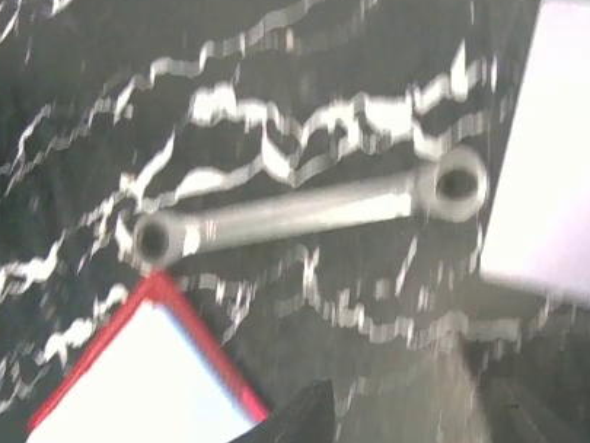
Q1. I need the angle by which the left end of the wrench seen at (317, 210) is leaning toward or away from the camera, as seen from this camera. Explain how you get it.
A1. Ends: left (134, 246); right (488, 178)
Axis, right to left (right, down, forward): (-0.84, 0.17, 0.52)
Result: 31° away

